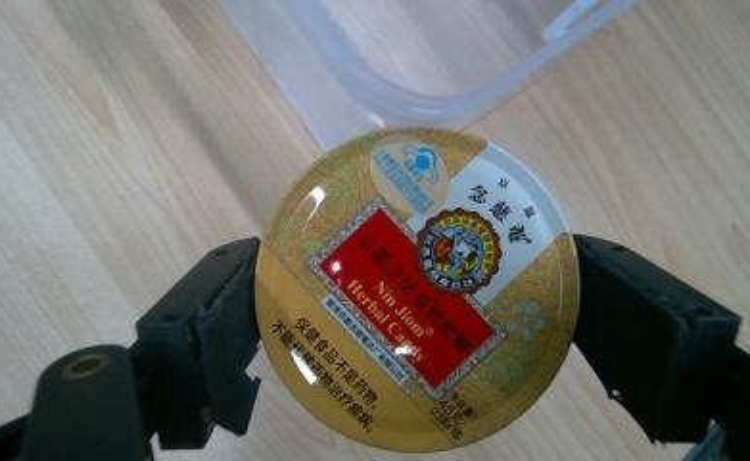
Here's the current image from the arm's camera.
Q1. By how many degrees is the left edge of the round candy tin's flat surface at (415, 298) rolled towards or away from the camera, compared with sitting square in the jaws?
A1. 0°.

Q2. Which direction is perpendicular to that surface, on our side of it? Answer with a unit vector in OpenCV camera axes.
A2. [-0.01, -0.02, -1.00]

